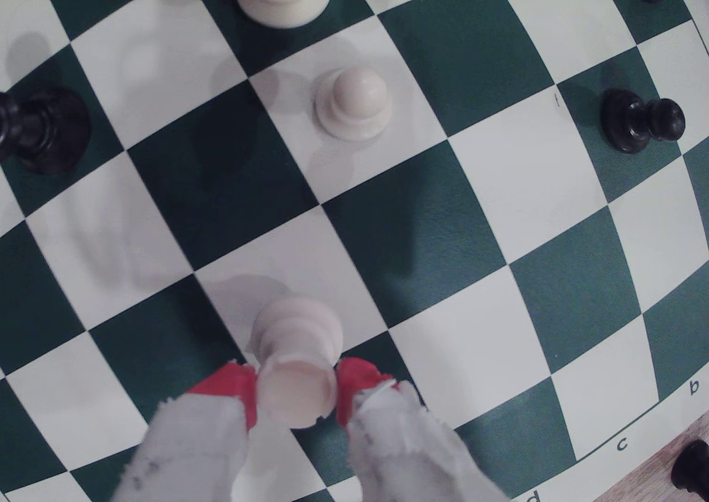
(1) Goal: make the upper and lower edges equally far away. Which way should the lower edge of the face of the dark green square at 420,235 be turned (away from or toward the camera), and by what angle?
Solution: Turn it toward the camera by 8°
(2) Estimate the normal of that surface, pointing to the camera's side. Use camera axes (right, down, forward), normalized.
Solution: [0.06, 0.17, -0.98]
